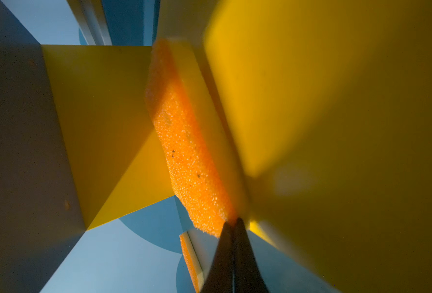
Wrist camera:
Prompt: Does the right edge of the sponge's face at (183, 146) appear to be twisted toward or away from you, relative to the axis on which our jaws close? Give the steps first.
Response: Normal (right, down, forward): x=-0.81, y=0.33, z=-0.48
Line between the fingertips: x=1.00, y=0.00, z=-0.07
Result: toward

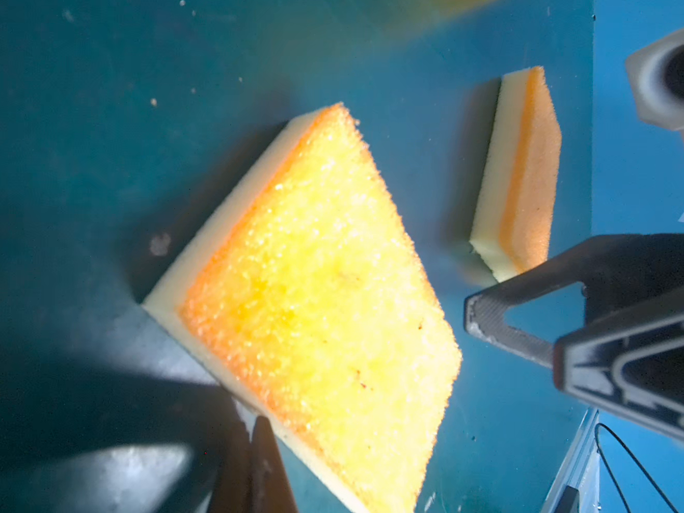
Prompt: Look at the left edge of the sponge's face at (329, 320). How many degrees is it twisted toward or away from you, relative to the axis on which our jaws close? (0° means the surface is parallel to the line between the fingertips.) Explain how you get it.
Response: Normal (right, down, forward): x=0.75, y=0.02, z=-0.66
Line between the fingertips: x=0.96, y=-0.01, z=0.27
Result: 33° toward

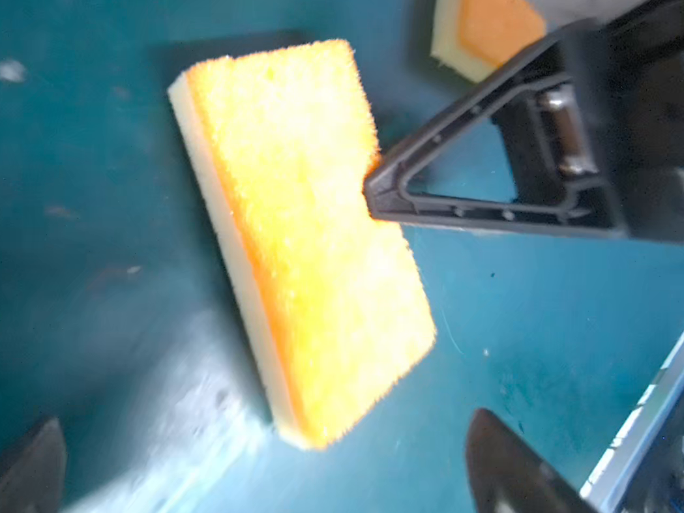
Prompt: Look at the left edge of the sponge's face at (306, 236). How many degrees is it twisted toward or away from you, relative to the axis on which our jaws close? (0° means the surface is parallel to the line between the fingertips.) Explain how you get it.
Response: Normal (right, down, forward): x=0.64, y=-0.01, z=-0.77
Line between the fingertips: x=0.98, y=-0.02, z=0.18
Result: 29° toward

